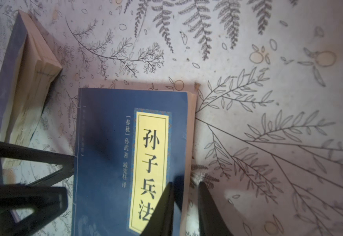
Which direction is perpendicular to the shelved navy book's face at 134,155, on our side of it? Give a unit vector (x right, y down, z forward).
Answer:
[-0.49, -0.02, -0.87]
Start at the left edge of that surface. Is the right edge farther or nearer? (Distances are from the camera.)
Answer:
nearer
